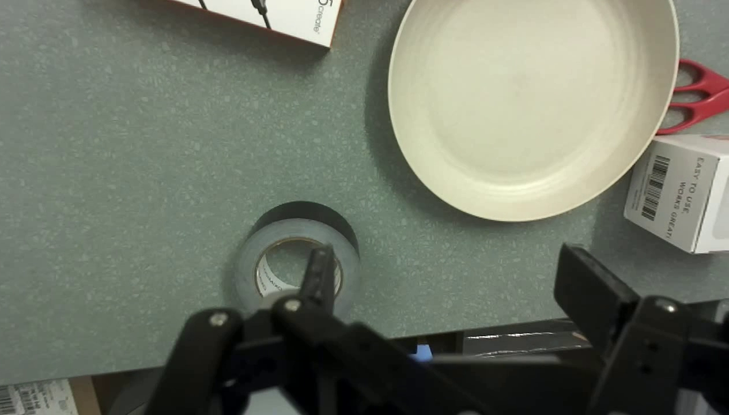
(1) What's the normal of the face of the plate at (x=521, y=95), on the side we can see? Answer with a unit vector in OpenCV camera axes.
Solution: [0.07, 0.31, -0.95]
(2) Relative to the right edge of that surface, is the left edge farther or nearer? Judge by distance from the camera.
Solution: Nearer.
